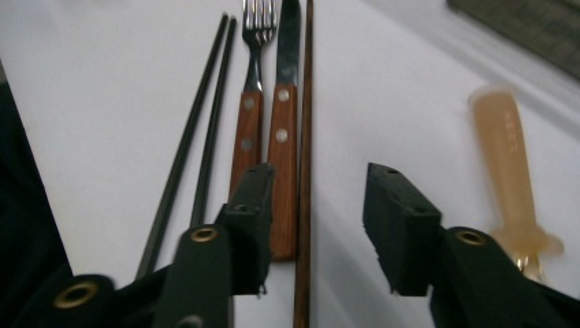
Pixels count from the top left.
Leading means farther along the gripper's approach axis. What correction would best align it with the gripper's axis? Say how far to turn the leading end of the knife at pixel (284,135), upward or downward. turn it down by 41°
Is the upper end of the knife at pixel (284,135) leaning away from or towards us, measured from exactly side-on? away
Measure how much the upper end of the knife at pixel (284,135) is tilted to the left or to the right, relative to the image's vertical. right by 1°
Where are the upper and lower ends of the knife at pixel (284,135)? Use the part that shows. (287,0) and (281,260)
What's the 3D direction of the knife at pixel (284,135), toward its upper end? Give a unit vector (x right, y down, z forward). (0.01, -0.86, 0.51)
